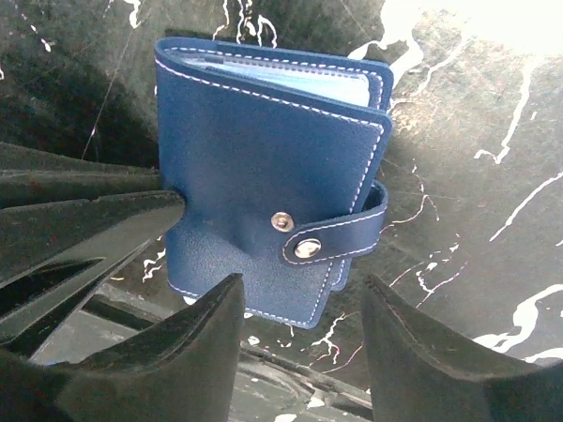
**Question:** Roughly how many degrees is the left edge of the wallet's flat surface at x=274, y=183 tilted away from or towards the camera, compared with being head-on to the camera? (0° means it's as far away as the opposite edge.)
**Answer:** 15 degrees away

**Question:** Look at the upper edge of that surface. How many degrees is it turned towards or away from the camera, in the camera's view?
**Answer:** 31 degrees towards

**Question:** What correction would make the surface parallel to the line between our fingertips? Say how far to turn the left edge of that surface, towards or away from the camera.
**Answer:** turn it 10 degrees towards the camera

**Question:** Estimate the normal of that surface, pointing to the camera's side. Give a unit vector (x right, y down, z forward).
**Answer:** (-0.21, 0.56, -0.80)

